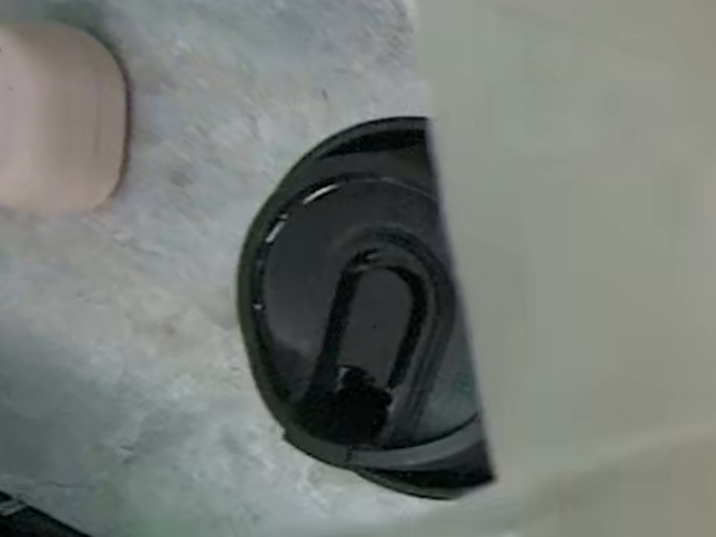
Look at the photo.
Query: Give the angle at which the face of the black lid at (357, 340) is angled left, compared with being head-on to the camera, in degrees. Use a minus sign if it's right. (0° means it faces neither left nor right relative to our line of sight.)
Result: 43
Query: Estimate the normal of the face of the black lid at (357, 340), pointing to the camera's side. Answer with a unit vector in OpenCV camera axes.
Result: (-0.69, -0.01, -0.73)
